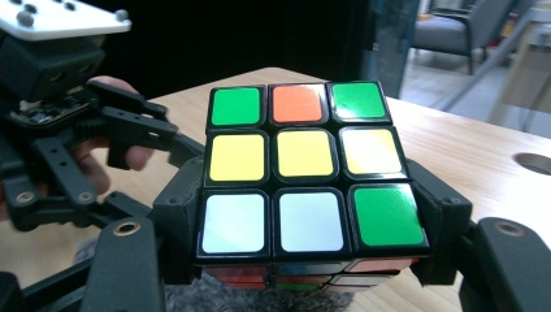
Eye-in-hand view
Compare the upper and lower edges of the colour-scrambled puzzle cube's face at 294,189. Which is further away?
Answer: upper
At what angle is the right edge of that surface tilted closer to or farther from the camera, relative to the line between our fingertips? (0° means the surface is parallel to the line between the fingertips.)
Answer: closer by 3°
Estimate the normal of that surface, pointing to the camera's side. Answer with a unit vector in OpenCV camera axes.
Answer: (-0.04, -0.48, -0.88)
